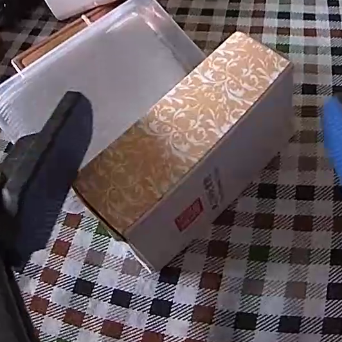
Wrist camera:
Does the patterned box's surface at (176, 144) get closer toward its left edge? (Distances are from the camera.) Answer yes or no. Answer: no
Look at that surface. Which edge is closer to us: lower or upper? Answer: lower
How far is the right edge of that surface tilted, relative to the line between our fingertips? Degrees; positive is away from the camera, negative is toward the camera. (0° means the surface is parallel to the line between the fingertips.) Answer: -5
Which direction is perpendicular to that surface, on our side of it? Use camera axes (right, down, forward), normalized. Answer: x=-0.15, y=-0.43, z=-0.89
